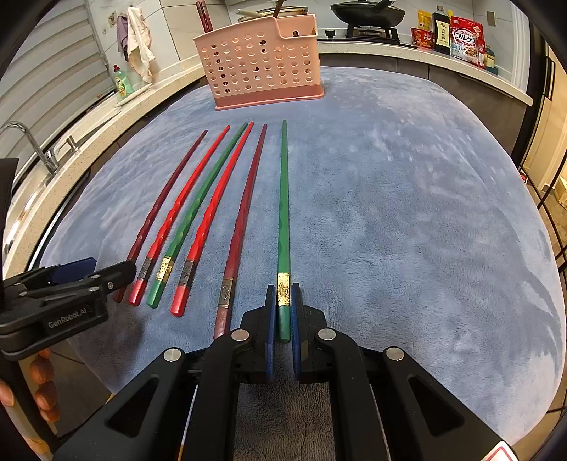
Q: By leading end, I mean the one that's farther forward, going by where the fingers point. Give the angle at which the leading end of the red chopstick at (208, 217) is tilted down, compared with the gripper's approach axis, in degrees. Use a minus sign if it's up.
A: -41
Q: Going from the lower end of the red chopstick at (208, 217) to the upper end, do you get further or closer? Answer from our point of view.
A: Further.
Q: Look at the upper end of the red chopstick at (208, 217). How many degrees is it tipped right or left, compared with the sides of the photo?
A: 22 deg right.
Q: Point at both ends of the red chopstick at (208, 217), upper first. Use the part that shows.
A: (253, 122) and (175, 316)
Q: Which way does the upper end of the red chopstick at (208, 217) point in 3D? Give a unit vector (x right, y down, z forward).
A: [0.11, -0.80, 0.59]
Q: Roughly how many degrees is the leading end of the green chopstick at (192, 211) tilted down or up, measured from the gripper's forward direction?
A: 42 deg up.
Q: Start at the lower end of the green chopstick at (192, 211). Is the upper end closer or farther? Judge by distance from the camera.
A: Farther.
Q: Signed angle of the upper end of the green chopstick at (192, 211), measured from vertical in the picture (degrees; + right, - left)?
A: 28
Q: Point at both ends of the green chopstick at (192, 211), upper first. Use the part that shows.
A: (247, 122) and (150, 306)
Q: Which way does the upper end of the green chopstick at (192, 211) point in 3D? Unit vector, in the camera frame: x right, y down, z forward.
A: [0.18, -0.80, 0.57]
